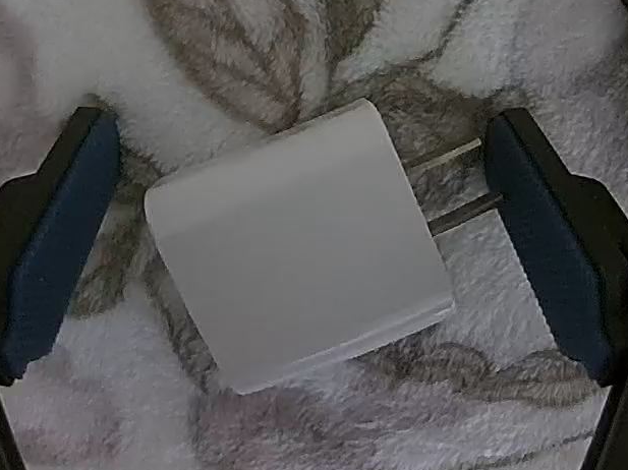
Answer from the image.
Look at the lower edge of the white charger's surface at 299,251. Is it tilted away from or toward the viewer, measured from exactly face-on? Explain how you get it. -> Normal (right, down, forward): [0.11, 0.12, -0.99]
Result: Away from the viewer
